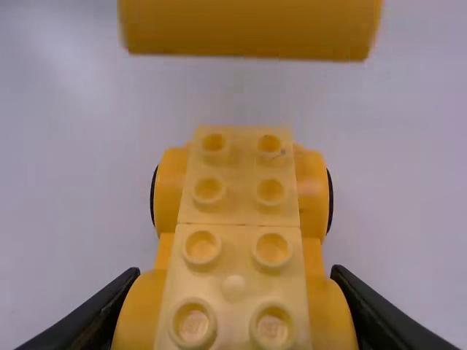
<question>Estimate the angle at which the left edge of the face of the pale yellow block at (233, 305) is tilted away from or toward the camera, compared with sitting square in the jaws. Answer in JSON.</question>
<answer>{"direction": "away", "degrees": 2}</answer>
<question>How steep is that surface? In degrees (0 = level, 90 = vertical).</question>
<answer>7 degrees</answer>
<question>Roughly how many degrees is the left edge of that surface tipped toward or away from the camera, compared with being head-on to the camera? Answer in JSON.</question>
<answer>{"direction": "away", "degrees": 4}</answer>
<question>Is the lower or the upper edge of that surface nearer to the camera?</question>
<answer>The lower edge</answer>
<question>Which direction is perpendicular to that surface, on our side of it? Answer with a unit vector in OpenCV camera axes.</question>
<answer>(-0.06, -0.59, -0.81)</answer>
